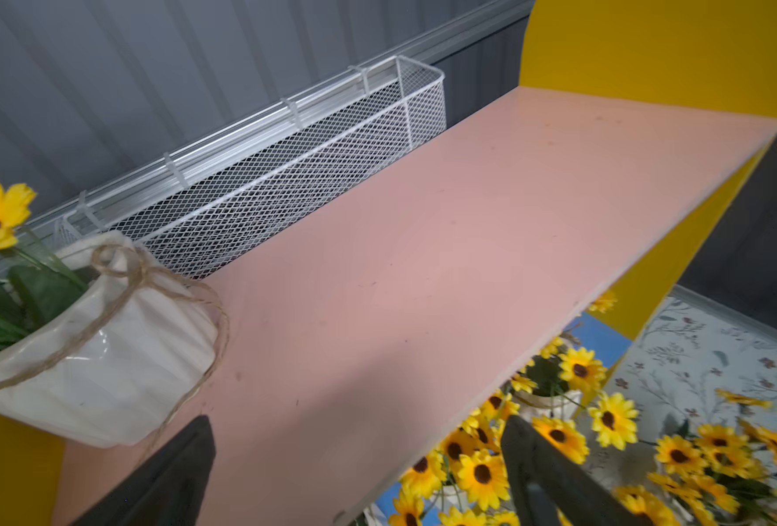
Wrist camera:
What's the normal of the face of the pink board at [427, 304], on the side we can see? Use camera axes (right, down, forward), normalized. x=-0.18, y=-0.69, z=-0.70
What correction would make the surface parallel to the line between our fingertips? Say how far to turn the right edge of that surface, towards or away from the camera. turn it away from the camera by 15°
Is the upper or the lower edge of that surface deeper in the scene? the upper edge
